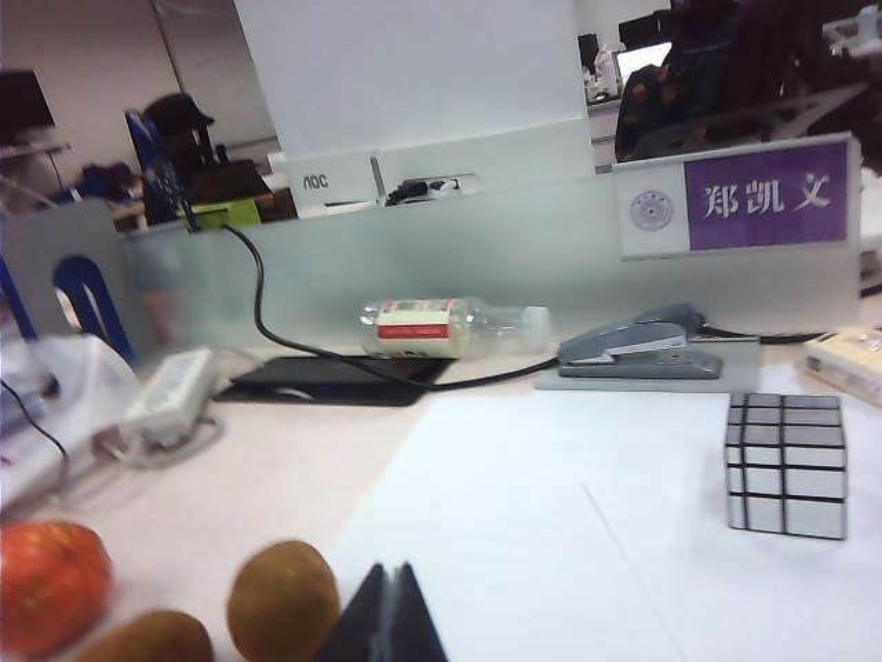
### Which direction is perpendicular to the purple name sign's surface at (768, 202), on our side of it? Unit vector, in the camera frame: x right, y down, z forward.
[-0.42, 0.44, -0.80]

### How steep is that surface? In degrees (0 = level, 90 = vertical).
89°.

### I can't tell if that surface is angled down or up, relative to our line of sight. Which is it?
Down.

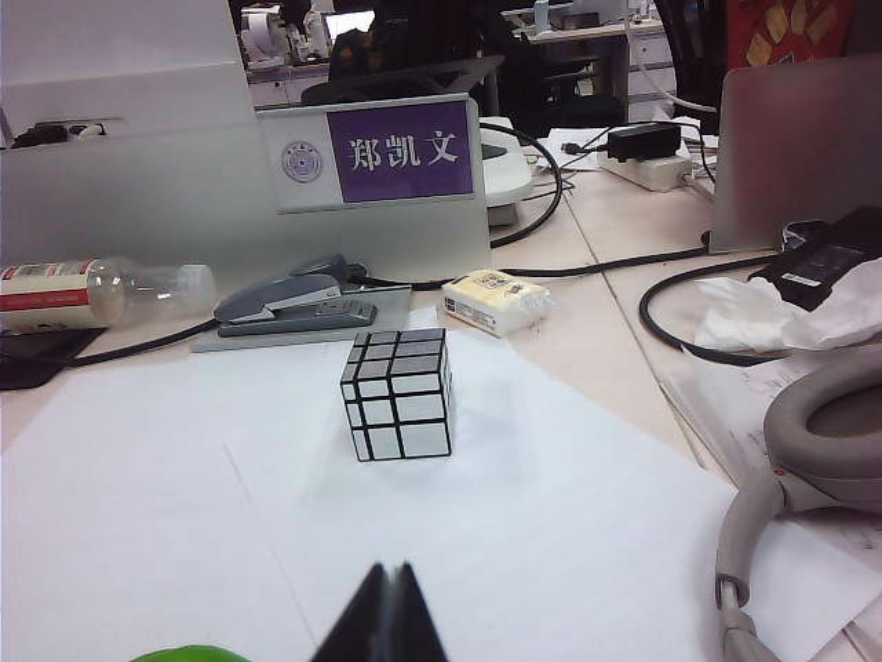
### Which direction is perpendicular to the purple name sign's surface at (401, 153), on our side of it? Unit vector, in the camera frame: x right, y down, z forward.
[-0.04, 0.49, -0.87]

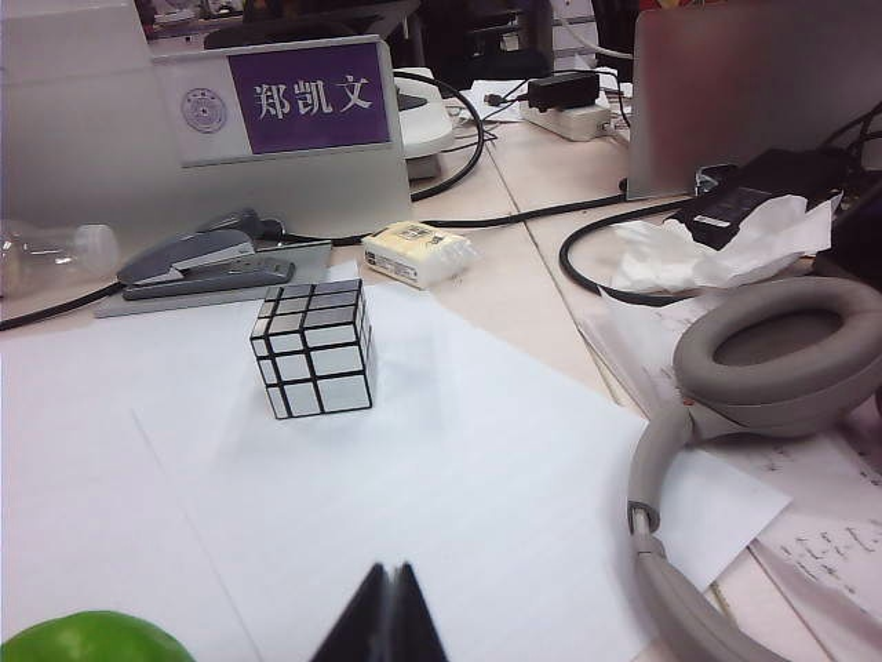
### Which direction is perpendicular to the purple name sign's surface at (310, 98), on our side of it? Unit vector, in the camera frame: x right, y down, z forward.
[0.07, 0.54, -0.84]

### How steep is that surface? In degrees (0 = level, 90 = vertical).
88°.

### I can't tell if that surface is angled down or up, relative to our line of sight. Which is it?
Down.

